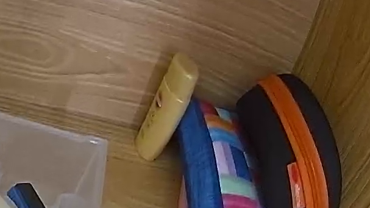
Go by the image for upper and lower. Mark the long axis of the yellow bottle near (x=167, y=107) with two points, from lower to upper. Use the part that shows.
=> (x=141, y=156) and (x=190, y=57)
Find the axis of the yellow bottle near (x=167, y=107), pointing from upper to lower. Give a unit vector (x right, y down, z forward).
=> (-0.44, 0.77, 0.46)
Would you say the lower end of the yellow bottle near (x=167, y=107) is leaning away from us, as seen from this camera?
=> yep
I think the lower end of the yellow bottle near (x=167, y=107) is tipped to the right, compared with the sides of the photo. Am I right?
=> nope
